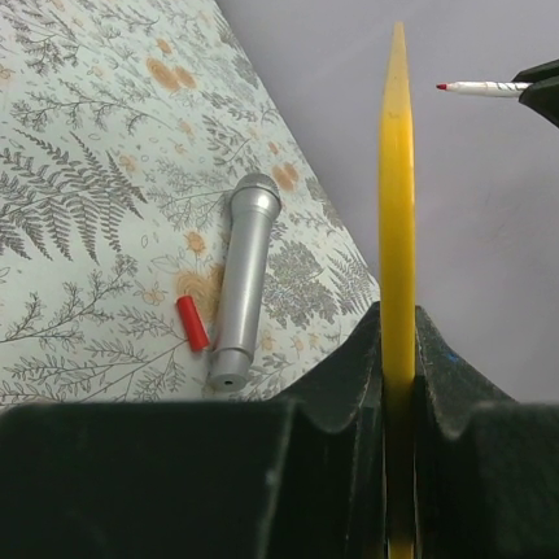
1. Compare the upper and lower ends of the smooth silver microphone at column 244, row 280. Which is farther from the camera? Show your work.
Ends: upper column 260, row 173; lower column 227, row 391
Axis, lower to upper (right, down, forward): [0.06, -0.73, 0.68]
Result: upper
